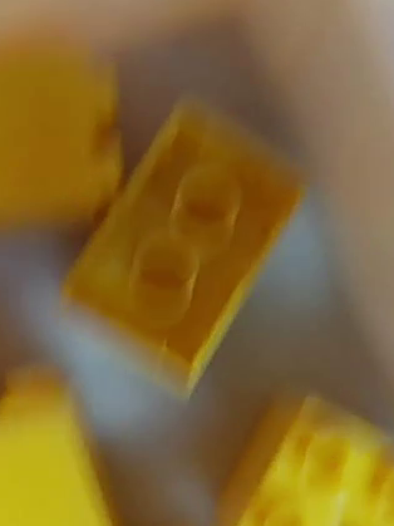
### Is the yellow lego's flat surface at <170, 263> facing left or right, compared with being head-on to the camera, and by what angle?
Right by 1°.

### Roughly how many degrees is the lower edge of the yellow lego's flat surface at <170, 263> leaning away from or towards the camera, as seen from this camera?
Towards the camera by 2°.

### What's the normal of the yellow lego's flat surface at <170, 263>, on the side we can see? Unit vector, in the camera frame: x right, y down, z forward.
[0.06, -0.03, -1.00]

